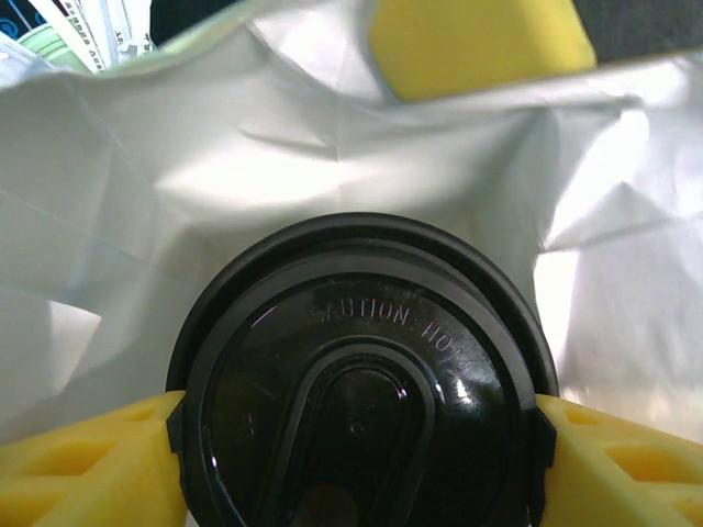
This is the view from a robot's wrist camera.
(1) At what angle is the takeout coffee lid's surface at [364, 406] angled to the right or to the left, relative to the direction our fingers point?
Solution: 1 degree to the right
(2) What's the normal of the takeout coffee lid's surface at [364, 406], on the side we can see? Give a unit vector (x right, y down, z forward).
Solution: (-0.01, -0.06, -1.00)
